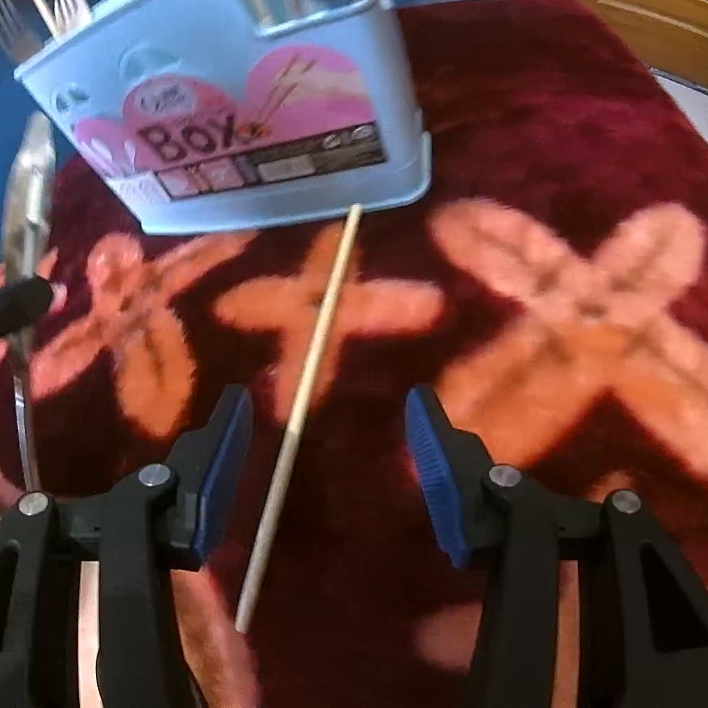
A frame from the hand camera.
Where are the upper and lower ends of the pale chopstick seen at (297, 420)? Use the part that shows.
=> (356, 204) and (237, 632)
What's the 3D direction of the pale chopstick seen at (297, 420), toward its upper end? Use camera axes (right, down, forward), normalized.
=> [0.20, -0.90, 0.40]
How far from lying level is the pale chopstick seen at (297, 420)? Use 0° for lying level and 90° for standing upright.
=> 0 deg
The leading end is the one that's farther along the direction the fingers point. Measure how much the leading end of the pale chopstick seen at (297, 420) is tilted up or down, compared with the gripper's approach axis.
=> 43 deg up
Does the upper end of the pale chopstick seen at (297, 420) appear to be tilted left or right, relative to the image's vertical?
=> right
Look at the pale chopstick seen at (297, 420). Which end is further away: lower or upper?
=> upper
